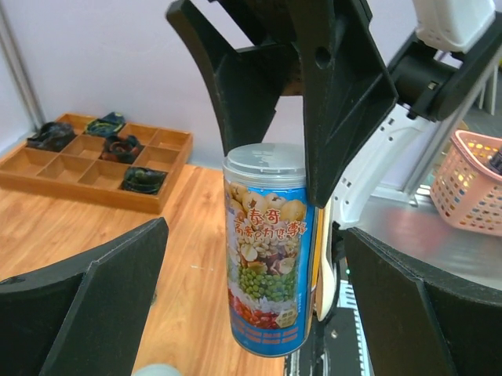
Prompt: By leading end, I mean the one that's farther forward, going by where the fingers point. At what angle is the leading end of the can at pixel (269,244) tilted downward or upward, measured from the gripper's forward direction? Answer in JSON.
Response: {"direction": "up", "degrees": 63}

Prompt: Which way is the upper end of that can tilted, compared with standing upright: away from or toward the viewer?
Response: away

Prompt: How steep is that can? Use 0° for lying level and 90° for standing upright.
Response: 69°

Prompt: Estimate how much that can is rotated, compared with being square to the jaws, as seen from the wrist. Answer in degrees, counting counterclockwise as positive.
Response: 4

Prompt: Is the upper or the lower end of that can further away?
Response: lower

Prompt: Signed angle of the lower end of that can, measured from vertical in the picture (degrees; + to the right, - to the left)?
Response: 2

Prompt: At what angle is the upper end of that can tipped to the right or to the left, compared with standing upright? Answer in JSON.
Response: {"direction": "left", "degrees": 14}

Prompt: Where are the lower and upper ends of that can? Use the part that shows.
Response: (272,356) and (266,144)

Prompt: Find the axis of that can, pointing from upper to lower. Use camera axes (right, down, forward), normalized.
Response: (0.05, 0.93, 0.38)

